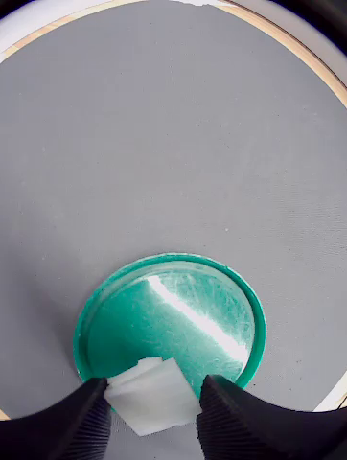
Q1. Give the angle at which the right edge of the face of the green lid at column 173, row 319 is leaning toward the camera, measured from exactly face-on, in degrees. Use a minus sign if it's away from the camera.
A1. -7

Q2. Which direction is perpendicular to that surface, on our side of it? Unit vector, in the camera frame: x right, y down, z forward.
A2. [0.13, -0.13, -0.98]

